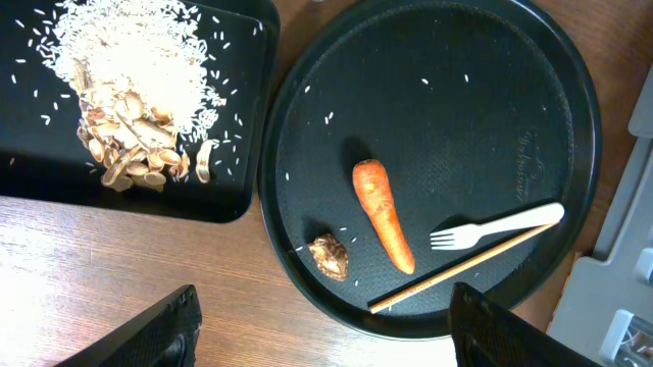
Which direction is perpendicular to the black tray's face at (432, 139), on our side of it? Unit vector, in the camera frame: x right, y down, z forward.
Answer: [0.17, 0.18, -0.97]
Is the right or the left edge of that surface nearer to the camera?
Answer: left
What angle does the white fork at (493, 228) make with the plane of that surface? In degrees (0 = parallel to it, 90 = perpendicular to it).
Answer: 1°
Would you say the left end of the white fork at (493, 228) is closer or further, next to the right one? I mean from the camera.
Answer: closer
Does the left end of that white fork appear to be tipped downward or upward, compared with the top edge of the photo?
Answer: down
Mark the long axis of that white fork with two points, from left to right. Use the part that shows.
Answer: (431, 244) and (564, 209)
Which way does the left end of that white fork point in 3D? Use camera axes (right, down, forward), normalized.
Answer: [-0.97, 0.21, -0.15]
